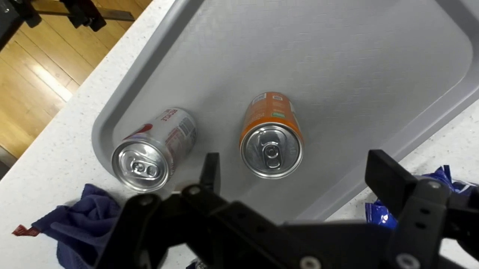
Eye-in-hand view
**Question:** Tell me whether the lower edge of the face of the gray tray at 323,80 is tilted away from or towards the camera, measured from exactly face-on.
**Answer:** away from the camera

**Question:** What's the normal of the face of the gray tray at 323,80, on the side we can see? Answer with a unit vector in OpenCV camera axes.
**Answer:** x=-0.10, y=0.37, z=-0.92

